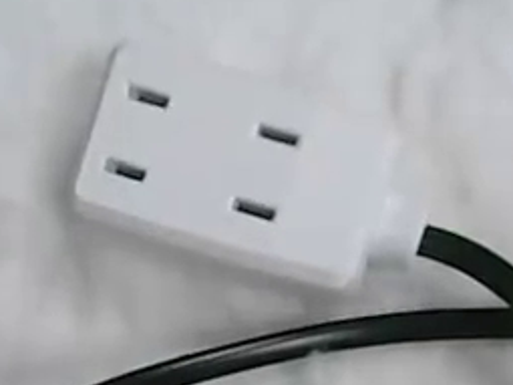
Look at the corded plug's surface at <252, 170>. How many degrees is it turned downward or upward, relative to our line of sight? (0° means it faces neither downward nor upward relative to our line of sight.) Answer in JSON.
{"direction": "up", "degrees": 14}

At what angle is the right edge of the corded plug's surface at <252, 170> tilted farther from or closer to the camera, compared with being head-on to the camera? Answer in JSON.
{"direction": "closer", "degrees": 7}

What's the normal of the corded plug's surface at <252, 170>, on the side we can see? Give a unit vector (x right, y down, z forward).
(-0.12, -0.22, -0.97)

